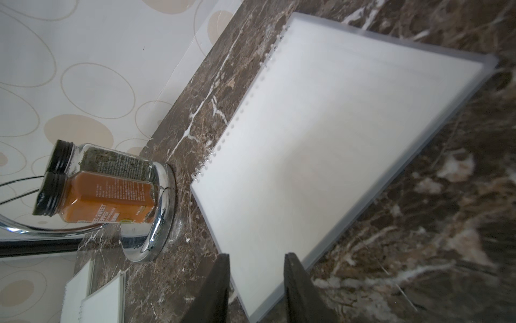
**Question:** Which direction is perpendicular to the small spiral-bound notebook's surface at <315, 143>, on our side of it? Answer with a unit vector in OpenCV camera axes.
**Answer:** (-0.61, -0.25, -0.75)

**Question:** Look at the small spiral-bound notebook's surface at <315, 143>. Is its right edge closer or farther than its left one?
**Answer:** closer

